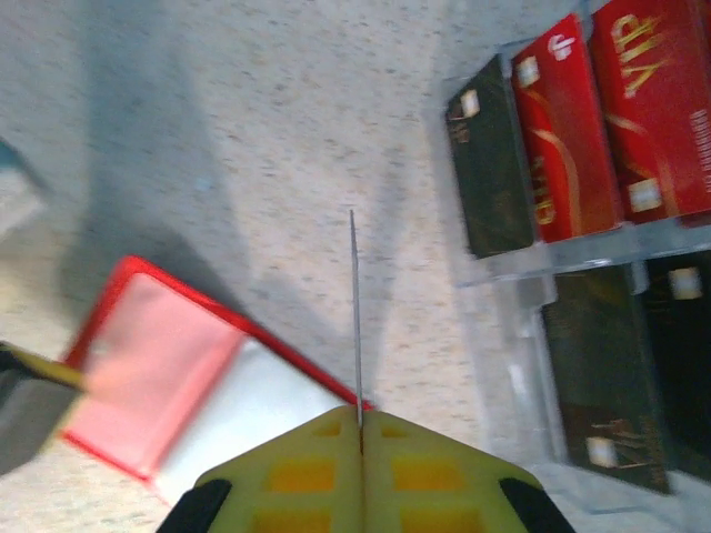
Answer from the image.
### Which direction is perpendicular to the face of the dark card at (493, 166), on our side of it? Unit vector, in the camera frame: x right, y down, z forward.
x=-0.94, y=0.12, z=-0.31

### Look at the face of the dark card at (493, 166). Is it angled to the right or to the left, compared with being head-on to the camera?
To the left

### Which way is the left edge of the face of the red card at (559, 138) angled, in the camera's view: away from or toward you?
Away from me

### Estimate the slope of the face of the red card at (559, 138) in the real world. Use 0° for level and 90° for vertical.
57°

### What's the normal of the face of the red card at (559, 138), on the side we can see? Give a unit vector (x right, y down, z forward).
x=-0.87, y=0.09, z=-0.49

